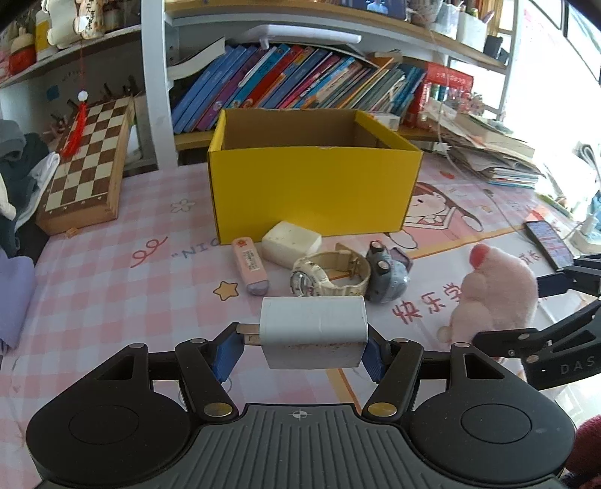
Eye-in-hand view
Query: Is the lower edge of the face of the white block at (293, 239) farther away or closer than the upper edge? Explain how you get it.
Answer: Normal (right, down, forward): (0.07, -0.75, -0.66)
Result: Closer
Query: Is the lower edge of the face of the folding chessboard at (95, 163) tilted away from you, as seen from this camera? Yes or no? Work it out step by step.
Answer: Normal (right, down, forward): (0.18, -0.44, -0.88)
Result: No
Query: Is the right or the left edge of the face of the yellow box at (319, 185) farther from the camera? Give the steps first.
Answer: Normal (right, down, forward): (0.18, 0.64, -0.75)
Result: Right
